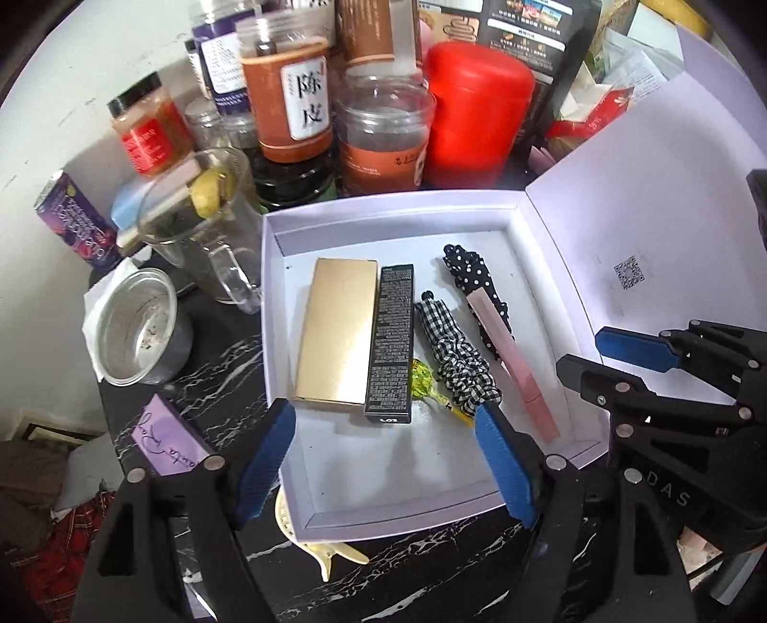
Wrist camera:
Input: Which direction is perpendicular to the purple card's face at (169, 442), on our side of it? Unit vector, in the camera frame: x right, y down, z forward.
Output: (0.04, -0.38, -0.92)
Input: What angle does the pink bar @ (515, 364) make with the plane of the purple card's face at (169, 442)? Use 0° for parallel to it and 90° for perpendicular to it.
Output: 8°
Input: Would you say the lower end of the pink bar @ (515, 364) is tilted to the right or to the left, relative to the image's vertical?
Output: right
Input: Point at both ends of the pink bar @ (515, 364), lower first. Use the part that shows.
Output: (553, 440) and (473, 290)
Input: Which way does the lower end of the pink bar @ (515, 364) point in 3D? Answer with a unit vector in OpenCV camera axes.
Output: (0.49, 0.85, -0.19)
